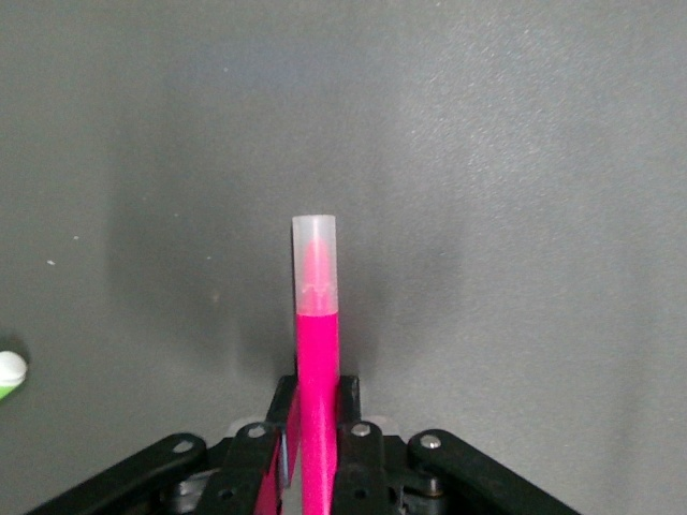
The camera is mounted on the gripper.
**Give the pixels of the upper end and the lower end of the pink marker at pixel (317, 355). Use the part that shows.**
(314, 216) and (321, 514)

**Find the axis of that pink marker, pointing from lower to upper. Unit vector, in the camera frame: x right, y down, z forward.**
[-0.02, -1.00, 0.02]

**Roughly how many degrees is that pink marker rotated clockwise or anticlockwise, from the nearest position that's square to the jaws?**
0°.

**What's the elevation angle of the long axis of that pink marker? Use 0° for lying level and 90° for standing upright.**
4°.

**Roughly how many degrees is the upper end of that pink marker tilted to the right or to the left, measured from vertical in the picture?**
1° left.

